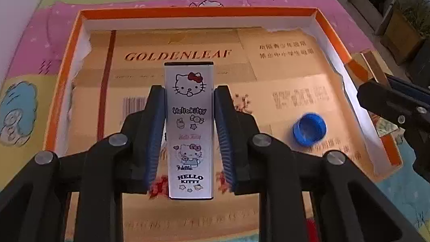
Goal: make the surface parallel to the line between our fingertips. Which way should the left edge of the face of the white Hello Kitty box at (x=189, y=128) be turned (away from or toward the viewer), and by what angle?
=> turn it away from the viewer by 2 degrees
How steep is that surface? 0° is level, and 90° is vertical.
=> 32 degrees
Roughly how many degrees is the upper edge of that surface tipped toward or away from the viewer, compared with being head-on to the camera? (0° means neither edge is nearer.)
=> toward the viewer by 7 degrees
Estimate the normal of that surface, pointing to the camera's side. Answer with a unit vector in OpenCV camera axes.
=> x=0.14, y=0.09, z=-0.99
